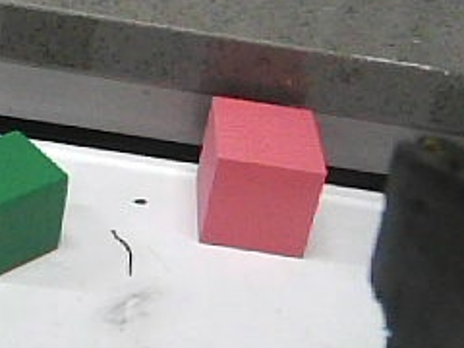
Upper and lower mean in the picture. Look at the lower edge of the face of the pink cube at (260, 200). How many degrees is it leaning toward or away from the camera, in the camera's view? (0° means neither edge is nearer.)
away from the camera by 39°
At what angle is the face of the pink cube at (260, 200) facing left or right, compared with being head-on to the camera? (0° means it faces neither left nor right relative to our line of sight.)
right by 4°
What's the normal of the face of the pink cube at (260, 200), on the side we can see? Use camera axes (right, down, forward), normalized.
x=0.03, y=0.61, z=-0.79
